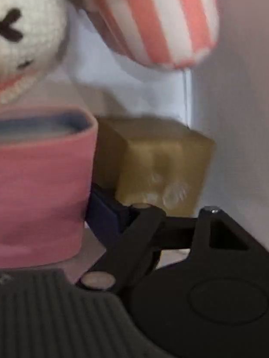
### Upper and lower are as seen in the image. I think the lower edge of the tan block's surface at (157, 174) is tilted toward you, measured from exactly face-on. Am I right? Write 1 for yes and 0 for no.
0

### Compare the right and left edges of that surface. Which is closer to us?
The left edge.

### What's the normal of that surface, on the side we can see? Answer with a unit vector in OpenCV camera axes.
(0.33, 0.44, -0.83)

